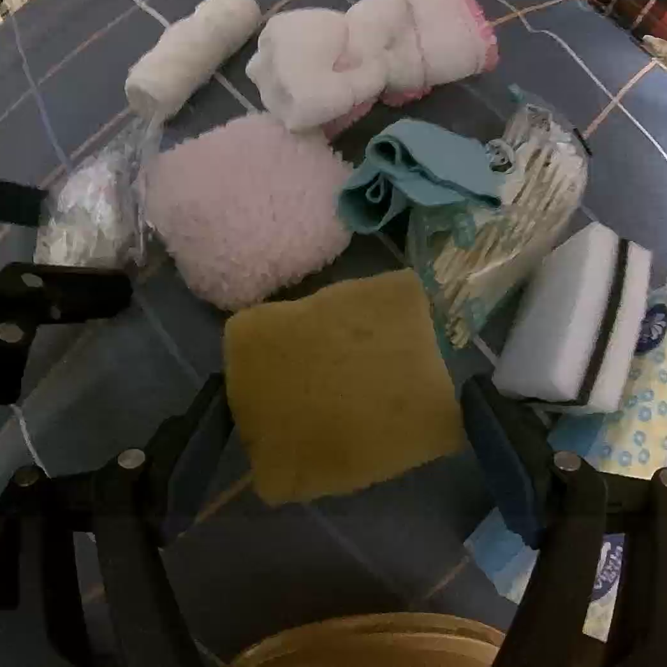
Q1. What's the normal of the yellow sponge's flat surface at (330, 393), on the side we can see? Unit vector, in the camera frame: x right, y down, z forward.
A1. x=0.02, y=-0.14, z=-0.99

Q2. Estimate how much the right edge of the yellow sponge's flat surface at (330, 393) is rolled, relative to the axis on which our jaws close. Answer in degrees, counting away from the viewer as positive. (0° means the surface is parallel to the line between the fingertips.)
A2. 3

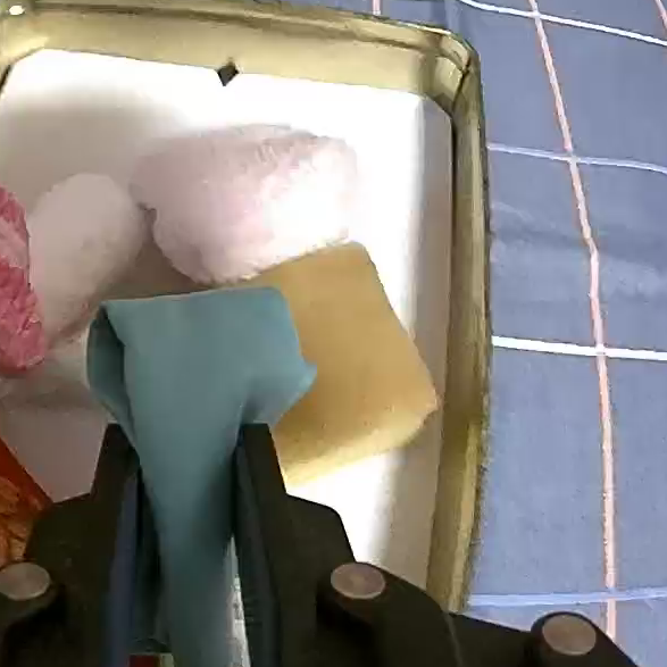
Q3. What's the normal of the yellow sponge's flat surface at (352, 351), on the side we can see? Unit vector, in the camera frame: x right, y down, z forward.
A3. x=0.13, y=-0.36, z=-0.92

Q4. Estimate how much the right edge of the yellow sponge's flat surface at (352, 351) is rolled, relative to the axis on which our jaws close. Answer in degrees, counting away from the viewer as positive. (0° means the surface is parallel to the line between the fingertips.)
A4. -4

